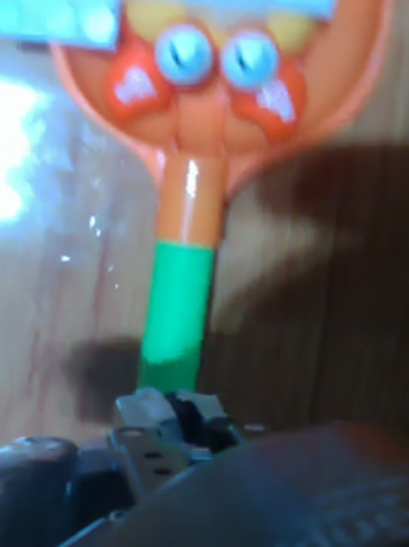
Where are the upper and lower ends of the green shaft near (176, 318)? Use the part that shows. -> (184, 244) and (167, 393)
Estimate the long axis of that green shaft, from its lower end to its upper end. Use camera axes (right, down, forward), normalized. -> (0.12, -0.98, -0.15)
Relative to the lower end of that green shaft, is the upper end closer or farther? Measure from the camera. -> closer
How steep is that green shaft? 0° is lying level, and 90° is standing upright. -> 0 deg
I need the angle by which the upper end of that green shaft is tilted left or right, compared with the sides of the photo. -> 7 deg right
